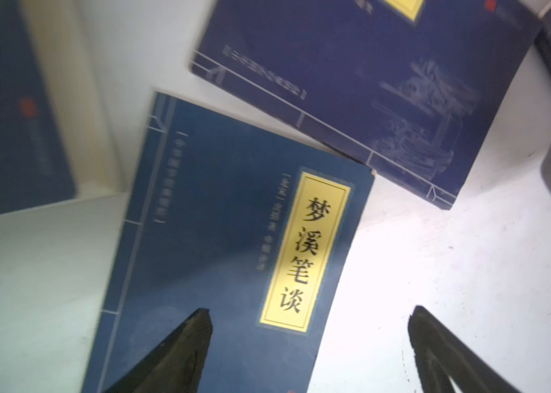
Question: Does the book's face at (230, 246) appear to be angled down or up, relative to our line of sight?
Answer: down

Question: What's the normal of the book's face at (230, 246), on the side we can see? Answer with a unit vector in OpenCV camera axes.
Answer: x=-0.01, y=0.14, z=-0.99

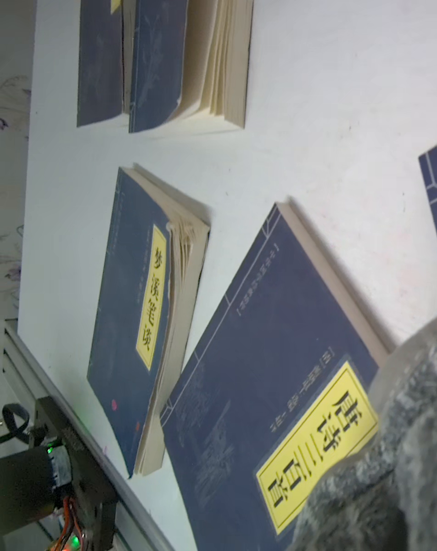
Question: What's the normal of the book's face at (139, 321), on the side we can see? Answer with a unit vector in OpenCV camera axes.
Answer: x=-0.90, y=0.01, z=-0.43

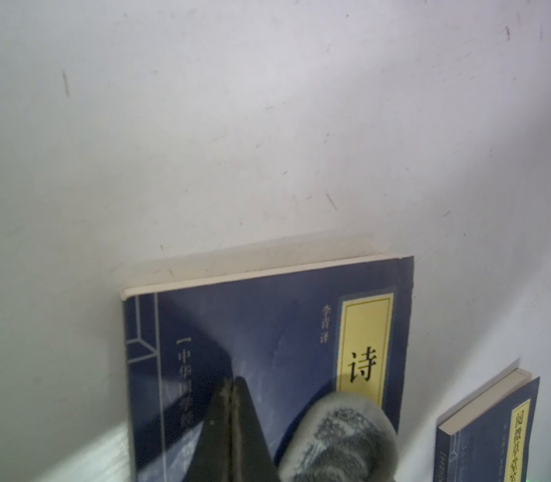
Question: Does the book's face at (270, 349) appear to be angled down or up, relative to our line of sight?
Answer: down

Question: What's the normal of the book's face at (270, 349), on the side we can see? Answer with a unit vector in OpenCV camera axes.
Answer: x=0.55, y=0.17, z=-0.82

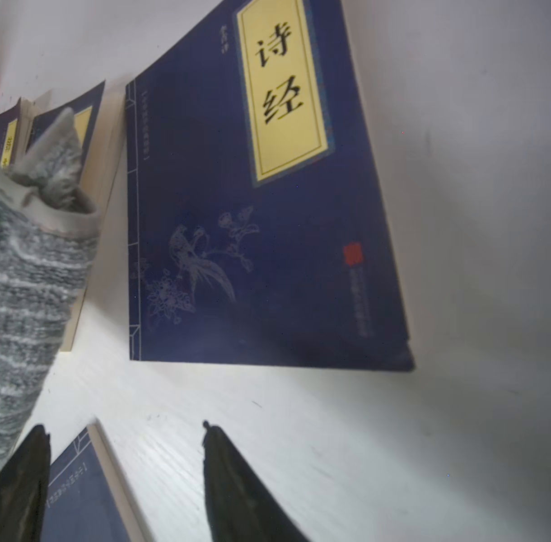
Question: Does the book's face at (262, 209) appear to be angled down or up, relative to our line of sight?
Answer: up

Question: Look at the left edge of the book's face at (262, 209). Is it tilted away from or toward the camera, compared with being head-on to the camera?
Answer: away

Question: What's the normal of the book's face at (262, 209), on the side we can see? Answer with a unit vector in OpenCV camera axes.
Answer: x=-0.32, y=-0.15, z=-0.93

